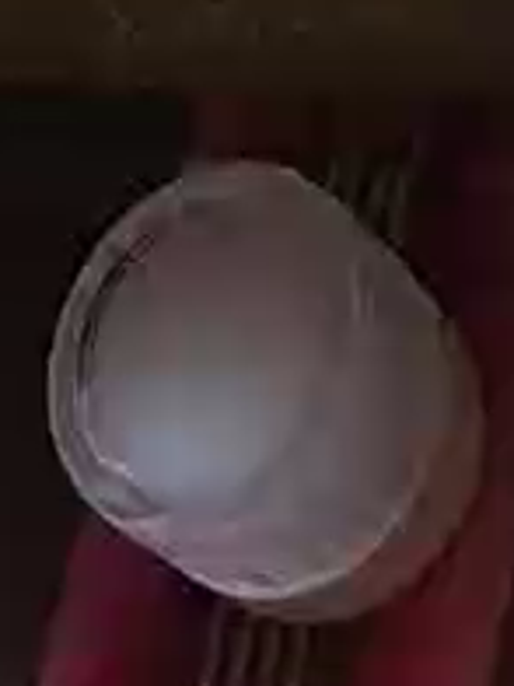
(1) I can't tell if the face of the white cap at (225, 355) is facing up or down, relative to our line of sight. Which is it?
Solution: Up.
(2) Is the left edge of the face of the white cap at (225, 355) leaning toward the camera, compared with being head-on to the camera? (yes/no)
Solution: No.
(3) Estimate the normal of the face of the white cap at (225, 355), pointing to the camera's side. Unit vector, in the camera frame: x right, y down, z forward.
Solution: (-0.53, -0.40, -0.75)
